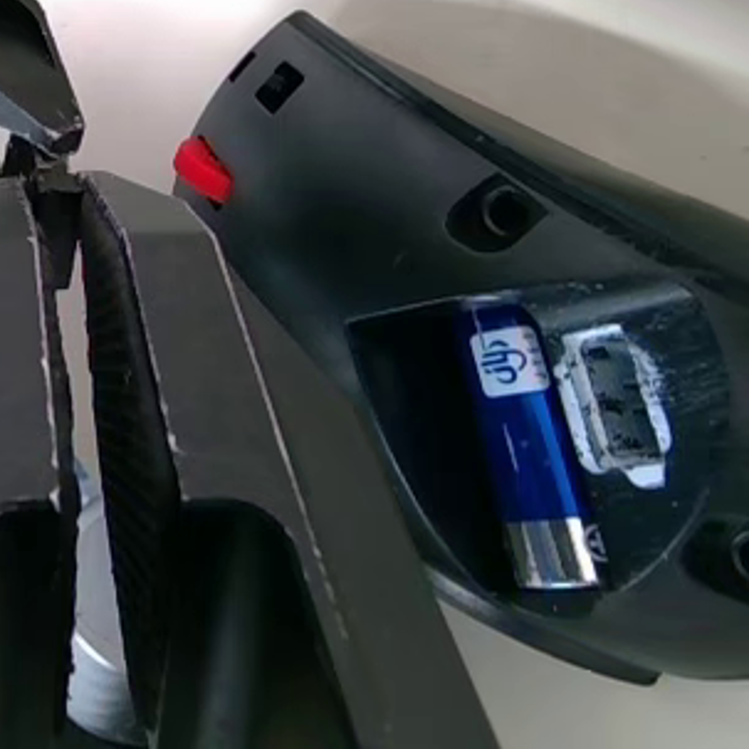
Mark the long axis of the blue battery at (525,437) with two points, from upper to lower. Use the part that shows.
(490,299) and (563,588)
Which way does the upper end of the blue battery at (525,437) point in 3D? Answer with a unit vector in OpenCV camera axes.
x=-0.16, y=-0.98, z=0.10
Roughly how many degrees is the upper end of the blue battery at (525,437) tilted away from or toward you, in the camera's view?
away by 2 deg
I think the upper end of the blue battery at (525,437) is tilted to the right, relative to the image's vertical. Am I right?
nope
